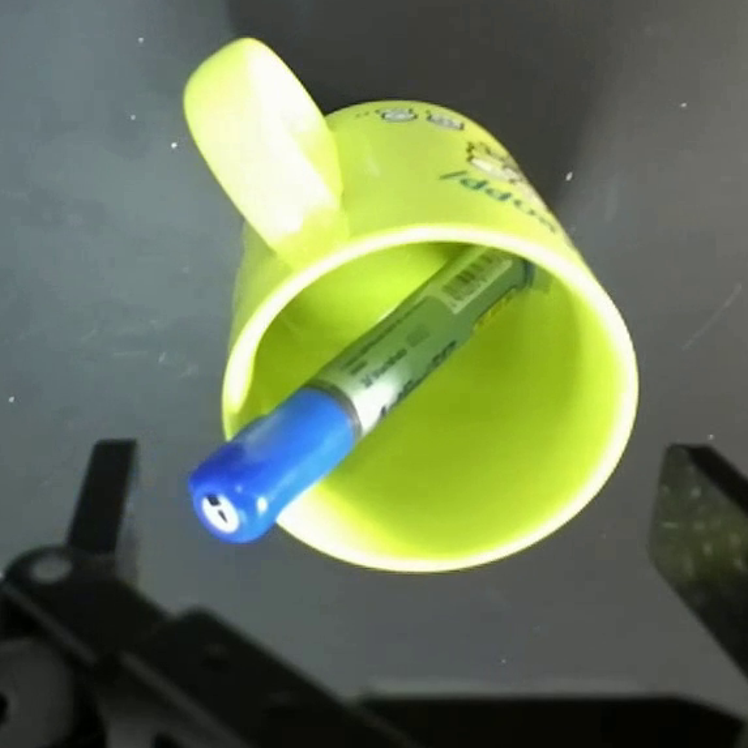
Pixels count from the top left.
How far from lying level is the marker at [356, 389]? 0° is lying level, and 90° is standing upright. 53 degrees.
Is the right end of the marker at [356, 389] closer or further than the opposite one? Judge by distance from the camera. Further.
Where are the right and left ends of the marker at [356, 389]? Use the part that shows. [515, 248] and [203, 524]
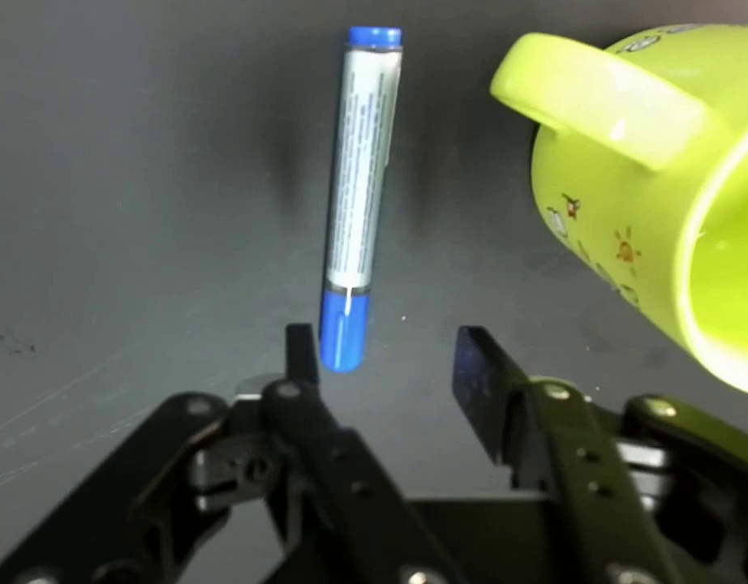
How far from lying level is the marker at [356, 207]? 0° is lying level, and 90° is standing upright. 2 degrees.
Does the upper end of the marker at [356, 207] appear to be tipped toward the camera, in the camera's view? Yes.
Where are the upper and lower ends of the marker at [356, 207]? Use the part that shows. [375, 27] and [339, 372]
